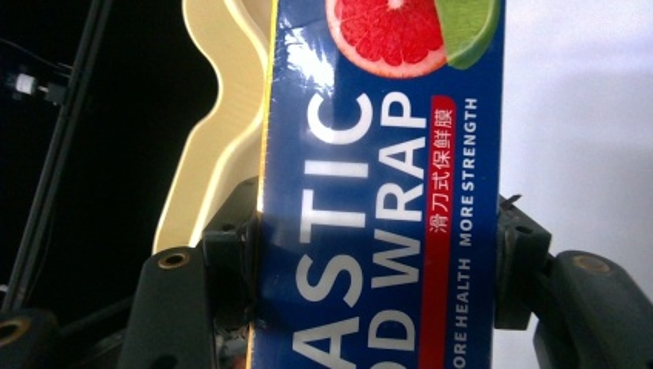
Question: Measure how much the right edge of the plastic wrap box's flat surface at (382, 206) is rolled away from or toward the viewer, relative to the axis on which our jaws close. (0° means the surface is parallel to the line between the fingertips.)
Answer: 5° toward

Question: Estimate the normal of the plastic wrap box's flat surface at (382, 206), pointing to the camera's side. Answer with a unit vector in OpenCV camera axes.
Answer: [-0.07, -0.03, -1.00]

